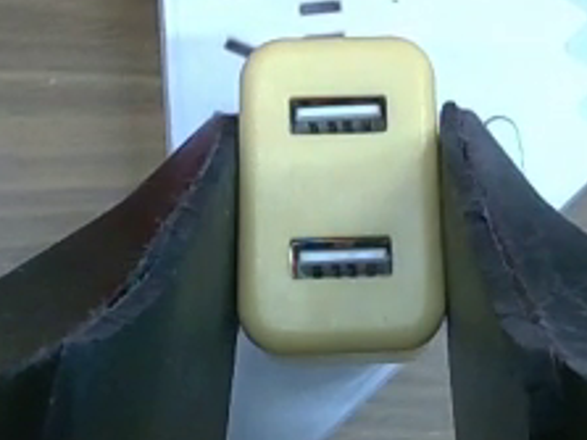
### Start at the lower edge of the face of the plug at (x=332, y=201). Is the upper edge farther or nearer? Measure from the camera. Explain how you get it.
Normal (right, down, forward): [-0.01, -0.15, -0.99]
Result: farther

